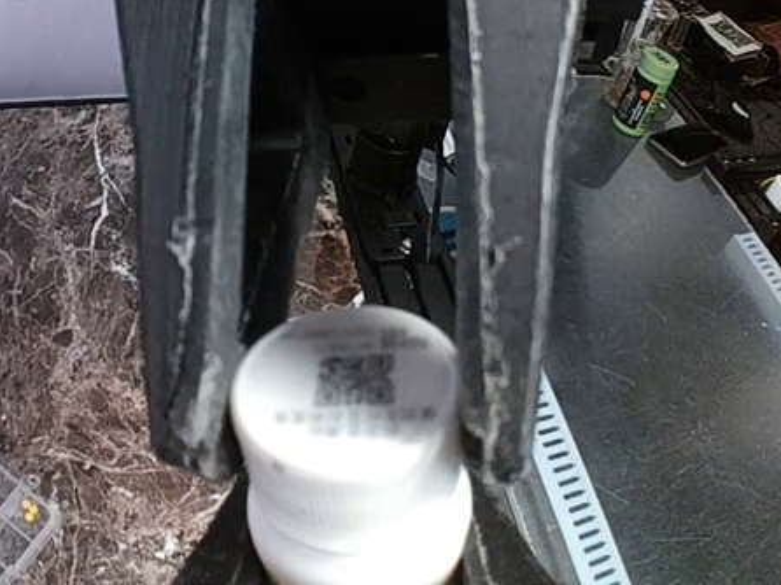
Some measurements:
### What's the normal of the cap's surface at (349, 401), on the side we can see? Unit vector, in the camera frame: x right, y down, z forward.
[0.04, -0.76, -0.64]

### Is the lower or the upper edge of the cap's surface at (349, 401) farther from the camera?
Upper.

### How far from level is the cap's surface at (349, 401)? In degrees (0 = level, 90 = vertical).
16°.

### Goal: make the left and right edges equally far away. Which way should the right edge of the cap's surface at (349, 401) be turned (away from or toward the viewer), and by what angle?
0°.

